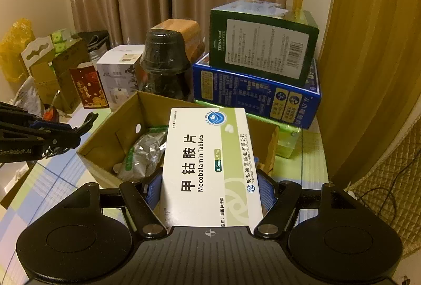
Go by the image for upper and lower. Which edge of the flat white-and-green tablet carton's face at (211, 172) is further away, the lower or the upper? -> Upper.
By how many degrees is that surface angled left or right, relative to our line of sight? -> 0°.
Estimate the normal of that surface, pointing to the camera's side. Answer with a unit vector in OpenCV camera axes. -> x=0.00, y=-0.59, z=-0.81
